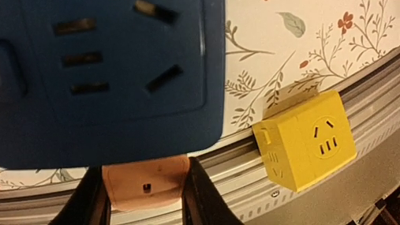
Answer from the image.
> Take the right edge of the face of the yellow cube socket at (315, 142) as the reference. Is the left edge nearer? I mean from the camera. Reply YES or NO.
YES
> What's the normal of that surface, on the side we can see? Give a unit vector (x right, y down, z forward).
(0.12, -0.05, -0.99)
